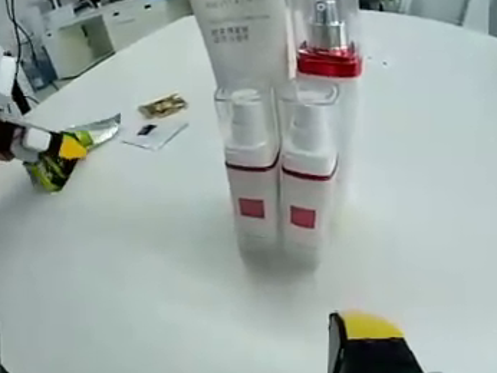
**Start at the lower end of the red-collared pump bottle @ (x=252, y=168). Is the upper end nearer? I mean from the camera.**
Yes

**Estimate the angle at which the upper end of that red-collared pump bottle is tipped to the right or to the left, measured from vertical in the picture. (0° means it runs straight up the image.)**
Left by 5 degrees

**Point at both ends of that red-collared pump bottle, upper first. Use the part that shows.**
(x=243, y=87) and (x=256, y=249)

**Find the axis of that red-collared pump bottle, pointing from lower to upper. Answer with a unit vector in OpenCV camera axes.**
[-0.07, -0.81, -0.59]

